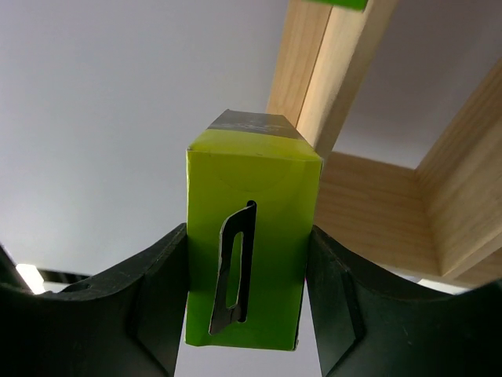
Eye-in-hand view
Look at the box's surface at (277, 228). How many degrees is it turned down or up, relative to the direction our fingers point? 34° up
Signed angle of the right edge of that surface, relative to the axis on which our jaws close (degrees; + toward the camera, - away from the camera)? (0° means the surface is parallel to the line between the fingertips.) 0
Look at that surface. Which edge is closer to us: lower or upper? the upper edge
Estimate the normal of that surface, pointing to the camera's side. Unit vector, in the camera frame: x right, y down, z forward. (0.01, 0.28, -0.96)
